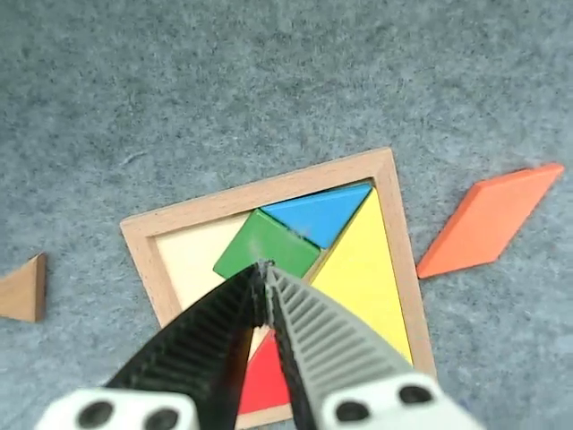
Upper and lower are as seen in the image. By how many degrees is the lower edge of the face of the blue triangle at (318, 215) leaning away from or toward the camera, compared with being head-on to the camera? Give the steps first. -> Normal (right, down, forward): (0.01, 0.24, -0.97)
Result: Away from the camera by 14 deg
